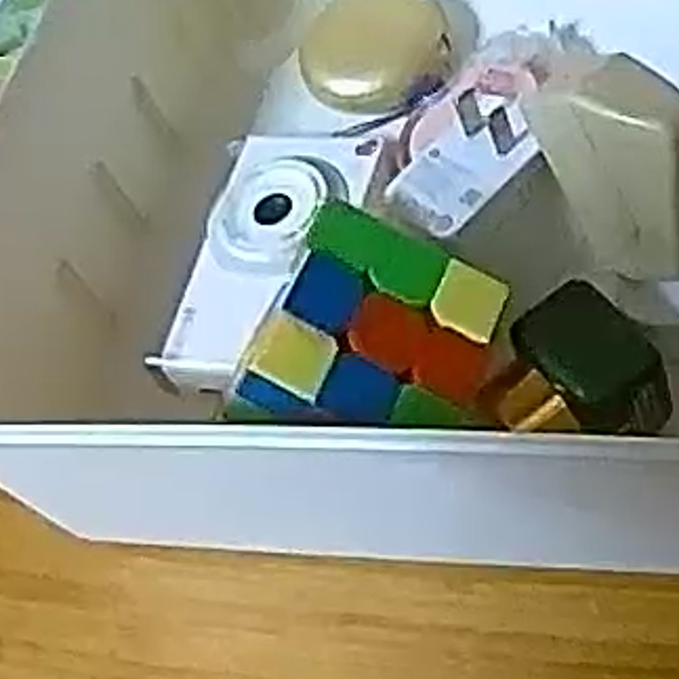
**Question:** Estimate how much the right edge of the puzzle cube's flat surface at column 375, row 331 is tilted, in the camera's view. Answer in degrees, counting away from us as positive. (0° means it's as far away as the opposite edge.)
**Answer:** 19

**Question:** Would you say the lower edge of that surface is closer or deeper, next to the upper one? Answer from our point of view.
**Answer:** closer

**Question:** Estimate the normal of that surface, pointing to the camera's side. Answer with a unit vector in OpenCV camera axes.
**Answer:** (0.28, -0.35, -0.89)

